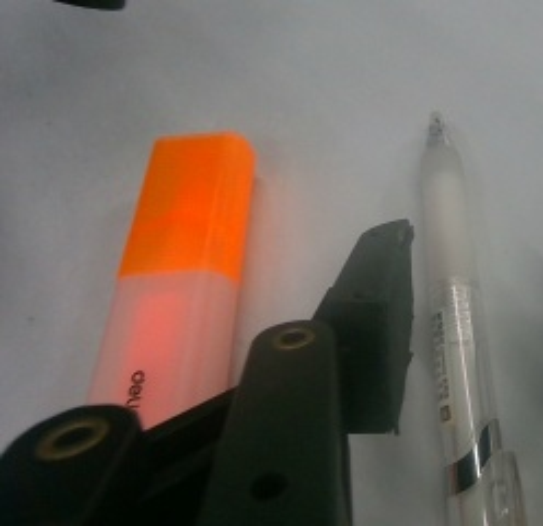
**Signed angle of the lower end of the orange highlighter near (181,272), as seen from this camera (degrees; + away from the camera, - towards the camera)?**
-28

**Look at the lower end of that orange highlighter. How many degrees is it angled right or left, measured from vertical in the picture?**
9° left

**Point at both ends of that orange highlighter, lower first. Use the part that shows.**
(158,426) and (204,125)

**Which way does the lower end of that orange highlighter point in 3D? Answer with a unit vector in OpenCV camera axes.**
(-0.05, 0.89, -0.46)

